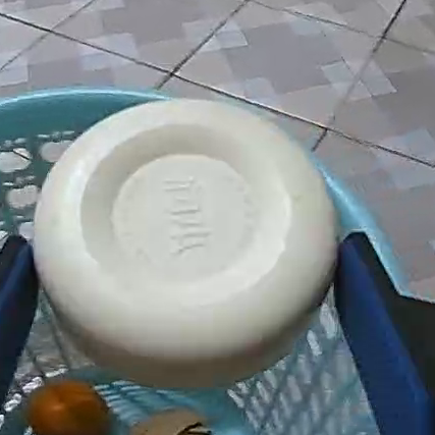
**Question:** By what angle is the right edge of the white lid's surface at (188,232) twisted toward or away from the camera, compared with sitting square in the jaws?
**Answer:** 0°

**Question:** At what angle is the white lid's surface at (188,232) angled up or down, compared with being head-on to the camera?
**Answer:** Up by 26°

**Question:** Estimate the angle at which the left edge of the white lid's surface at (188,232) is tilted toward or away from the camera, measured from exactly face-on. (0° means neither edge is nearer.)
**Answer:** 0°

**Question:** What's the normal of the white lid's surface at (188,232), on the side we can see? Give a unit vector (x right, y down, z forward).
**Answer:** [0.04, -0.45, -0.89]

